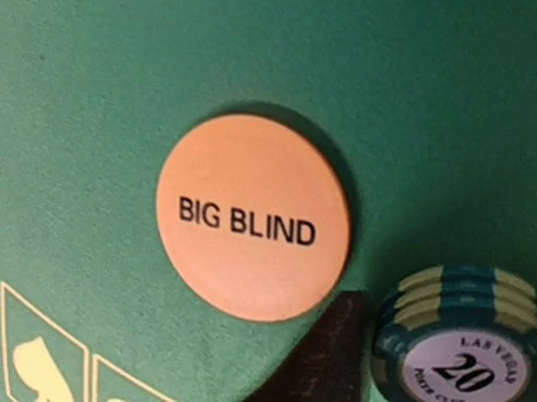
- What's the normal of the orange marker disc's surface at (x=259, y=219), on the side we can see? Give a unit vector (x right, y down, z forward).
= x=-0.34, y=0.18, z=-0.92
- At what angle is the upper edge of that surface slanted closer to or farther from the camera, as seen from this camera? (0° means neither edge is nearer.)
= 13 deg closer
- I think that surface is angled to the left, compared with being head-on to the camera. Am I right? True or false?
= true
